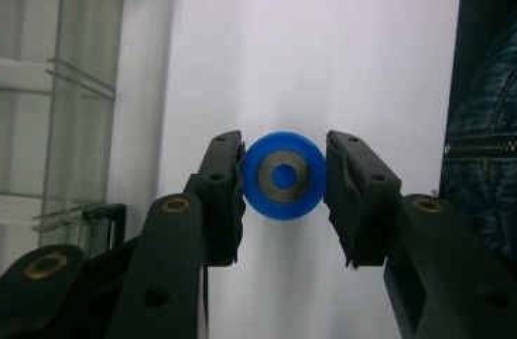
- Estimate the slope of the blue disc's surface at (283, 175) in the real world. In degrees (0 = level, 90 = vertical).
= 5 degrees
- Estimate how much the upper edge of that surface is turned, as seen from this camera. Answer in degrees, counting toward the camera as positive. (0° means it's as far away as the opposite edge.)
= 8
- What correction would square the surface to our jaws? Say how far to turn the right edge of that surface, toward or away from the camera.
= turn it 1 degree toward the camera
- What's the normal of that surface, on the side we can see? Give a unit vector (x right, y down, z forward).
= (0.00, 0.11, -0.99)
